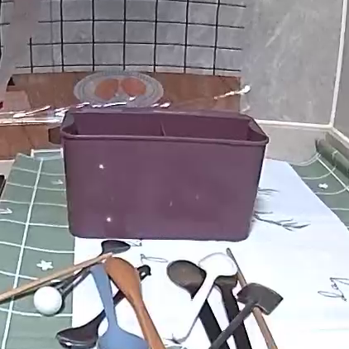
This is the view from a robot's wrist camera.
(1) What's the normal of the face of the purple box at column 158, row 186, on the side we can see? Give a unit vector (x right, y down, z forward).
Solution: x=0.06, y=0.42, z=-0.91
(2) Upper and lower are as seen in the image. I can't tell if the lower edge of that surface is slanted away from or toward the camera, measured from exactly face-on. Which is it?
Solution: away
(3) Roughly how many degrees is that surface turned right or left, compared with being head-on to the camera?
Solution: 2 deg right
